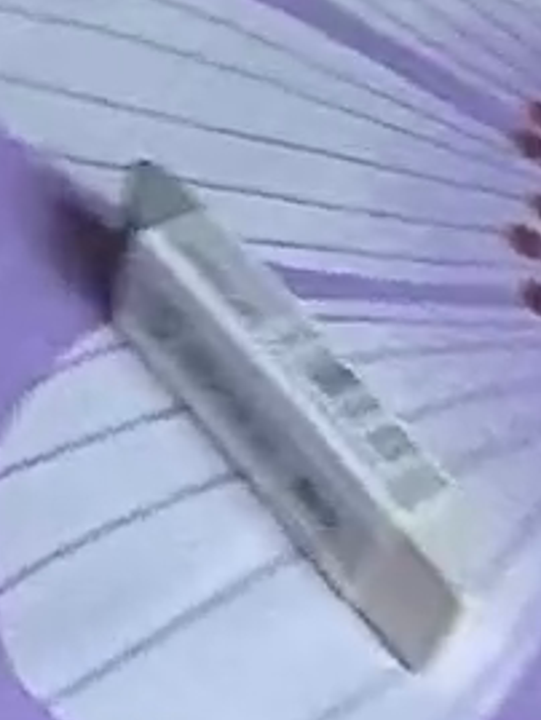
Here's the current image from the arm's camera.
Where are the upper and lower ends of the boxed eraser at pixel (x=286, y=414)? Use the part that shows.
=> (x=99, y=190) and (x=464, y=646)
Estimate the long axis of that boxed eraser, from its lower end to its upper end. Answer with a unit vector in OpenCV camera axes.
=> x=-0.59, y=-0.72, z=0.37
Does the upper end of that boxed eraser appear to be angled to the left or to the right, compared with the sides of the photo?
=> To the left
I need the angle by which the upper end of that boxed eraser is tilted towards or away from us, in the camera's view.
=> Away from us by 20 deg
